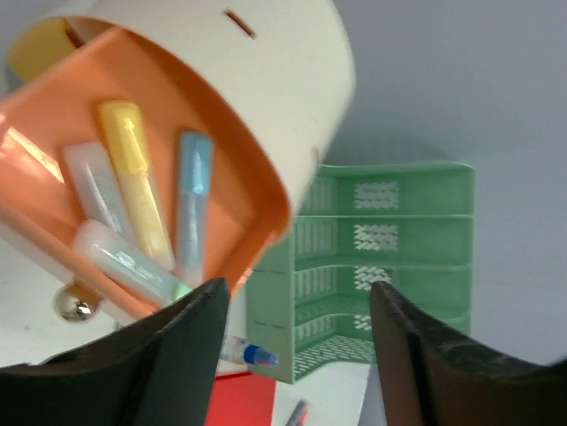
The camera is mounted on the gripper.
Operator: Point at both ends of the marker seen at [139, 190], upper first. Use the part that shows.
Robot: [116, 101] and [160, 272]
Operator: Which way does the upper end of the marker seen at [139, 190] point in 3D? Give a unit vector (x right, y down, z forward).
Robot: [-0.14, -0.97, -0.21]
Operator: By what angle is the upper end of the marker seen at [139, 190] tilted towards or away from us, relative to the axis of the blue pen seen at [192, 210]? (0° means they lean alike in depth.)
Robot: Towards by 8 degrees.
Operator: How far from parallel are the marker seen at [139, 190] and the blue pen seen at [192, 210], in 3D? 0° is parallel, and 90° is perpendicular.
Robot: 19 degrees.
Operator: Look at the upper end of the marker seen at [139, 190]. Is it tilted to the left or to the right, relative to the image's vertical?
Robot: Left.
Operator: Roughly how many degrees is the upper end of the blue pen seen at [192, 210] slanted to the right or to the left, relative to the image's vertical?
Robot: Right by 4 degrees.
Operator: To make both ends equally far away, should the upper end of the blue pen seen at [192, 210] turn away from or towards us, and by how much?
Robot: 0 degrees.
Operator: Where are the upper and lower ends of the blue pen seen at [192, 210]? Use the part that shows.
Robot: [198, 132] and [186, 287]
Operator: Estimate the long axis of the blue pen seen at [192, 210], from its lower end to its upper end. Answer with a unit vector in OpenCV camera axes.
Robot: [0.09, -1.00, 0.02]
